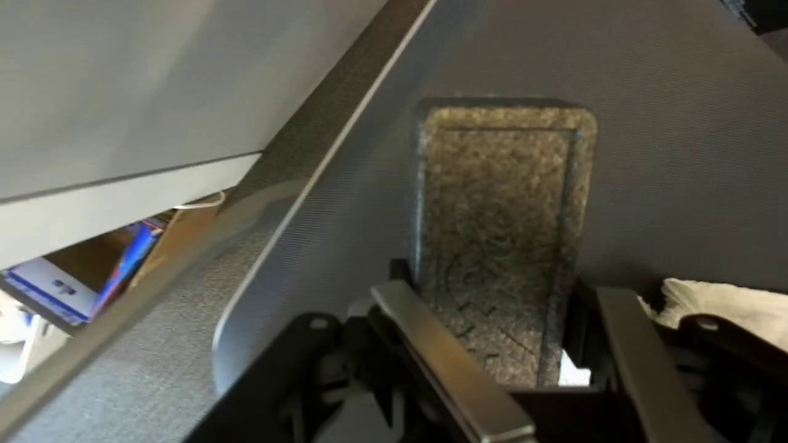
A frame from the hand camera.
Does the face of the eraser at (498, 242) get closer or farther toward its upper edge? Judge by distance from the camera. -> Closer.
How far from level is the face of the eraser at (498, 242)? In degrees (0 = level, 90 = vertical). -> 6 degrees.
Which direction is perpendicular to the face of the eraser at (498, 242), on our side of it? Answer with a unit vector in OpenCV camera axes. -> (0.03, 0.27, -0.96)
